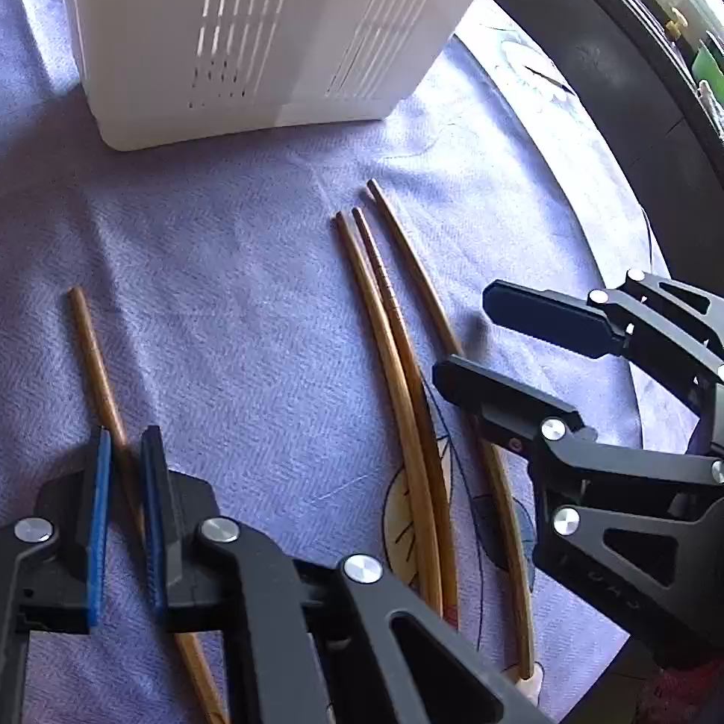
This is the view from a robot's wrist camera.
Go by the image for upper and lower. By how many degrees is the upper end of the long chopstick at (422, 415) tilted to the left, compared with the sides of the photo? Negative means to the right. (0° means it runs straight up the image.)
13

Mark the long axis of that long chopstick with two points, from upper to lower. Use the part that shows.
(353, 208) and (450, 629)

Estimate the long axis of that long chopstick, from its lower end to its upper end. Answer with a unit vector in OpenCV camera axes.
x=-0.30, y=-0.95, z=0.05

